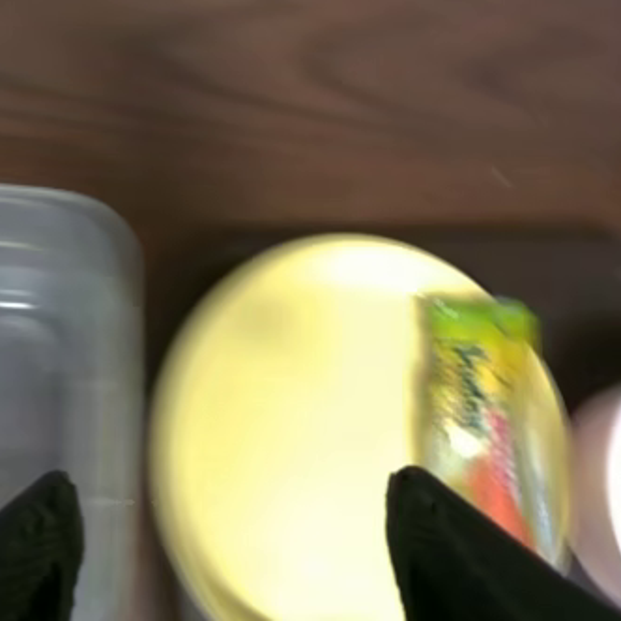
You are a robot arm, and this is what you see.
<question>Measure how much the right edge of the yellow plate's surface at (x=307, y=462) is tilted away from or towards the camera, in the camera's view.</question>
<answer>Away from the camera by 21°</answer>
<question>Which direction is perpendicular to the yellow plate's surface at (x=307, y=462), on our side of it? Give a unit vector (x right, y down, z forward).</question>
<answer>(0.36, -0.22, -0.90)</answer>
